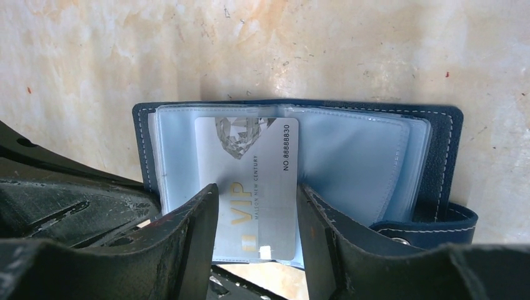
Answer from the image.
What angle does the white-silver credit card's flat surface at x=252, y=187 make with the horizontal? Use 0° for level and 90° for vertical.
23 deg.
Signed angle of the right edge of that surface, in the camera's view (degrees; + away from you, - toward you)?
-10
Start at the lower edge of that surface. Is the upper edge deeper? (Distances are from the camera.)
No.
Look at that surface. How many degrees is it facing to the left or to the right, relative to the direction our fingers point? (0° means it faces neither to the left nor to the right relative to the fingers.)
9 deg left.
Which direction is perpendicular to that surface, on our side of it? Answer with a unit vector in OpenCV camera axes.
(-0.13, 0.24, -0.96)
